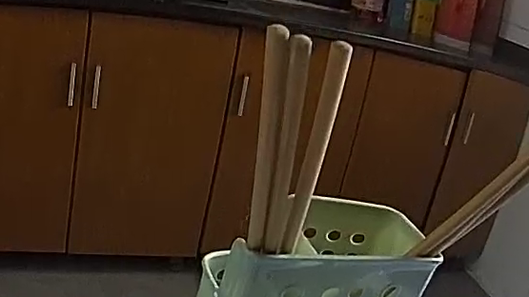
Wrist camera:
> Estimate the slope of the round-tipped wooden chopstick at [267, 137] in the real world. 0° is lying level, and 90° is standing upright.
62 degrees
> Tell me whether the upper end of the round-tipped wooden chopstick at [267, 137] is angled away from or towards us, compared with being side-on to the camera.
towards us
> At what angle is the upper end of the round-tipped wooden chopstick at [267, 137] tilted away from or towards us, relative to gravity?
towards us by 27 degrees
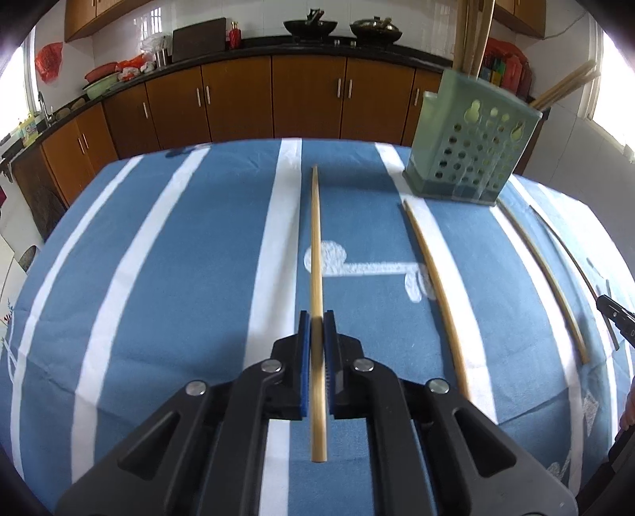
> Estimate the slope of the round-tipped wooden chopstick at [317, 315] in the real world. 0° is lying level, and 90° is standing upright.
7 degrees
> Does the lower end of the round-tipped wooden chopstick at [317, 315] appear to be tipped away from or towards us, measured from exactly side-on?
towards us
